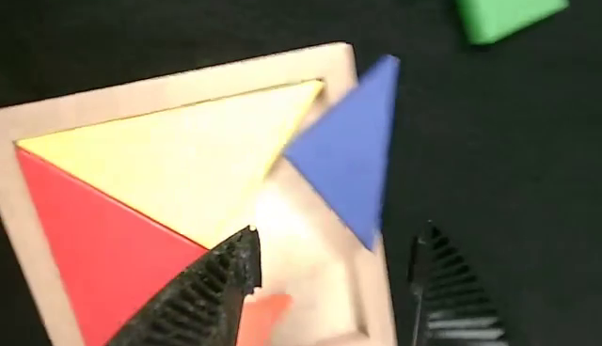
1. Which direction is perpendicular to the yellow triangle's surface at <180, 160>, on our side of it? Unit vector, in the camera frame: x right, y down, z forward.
(0.21, 0.24, -0.95)
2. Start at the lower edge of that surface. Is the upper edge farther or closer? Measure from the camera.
Closer.
